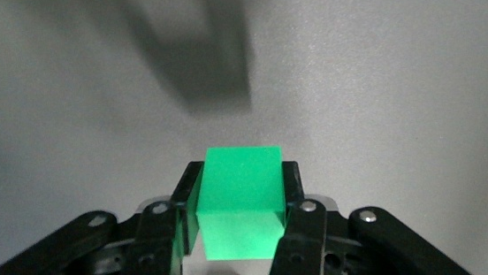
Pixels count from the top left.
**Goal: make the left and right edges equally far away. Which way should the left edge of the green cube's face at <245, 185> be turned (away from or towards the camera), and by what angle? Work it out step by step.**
Normal (right, down, forward): x=-0.03, y=-0.71, z=-0.71
Result: Turn it 2 degrees towards the camera

